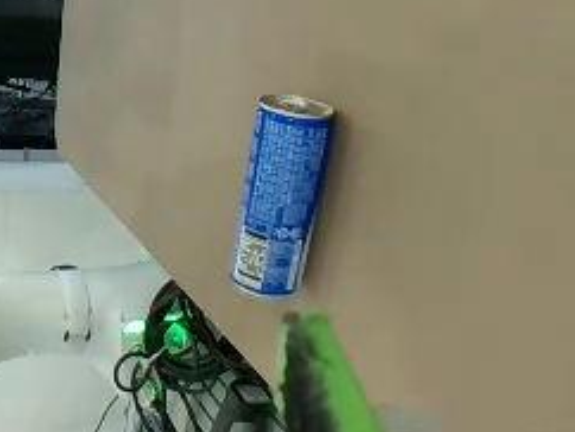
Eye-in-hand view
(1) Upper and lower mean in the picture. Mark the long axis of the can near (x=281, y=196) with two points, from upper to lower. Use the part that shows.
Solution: (x=295, y=96) and (x=265, y=297)
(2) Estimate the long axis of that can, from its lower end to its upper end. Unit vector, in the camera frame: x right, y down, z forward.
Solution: (0.15, -0.92, -0.35)
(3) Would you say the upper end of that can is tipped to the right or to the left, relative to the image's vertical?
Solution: right
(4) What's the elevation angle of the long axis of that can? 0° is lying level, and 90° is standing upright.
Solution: 2 degrees
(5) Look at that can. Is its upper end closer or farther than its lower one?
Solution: closer
